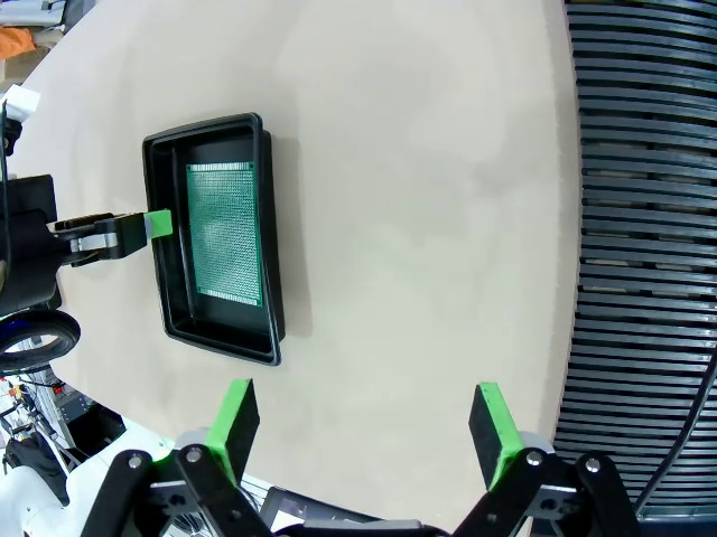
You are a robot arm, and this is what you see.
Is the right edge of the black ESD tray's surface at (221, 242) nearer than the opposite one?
yes
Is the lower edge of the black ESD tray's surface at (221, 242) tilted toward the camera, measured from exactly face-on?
no
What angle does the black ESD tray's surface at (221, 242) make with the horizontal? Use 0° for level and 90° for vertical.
1°
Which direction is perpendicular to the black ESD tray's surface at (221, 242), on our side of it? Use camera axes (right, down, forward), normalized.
x=-0.42, y=0.26, z=-0.87
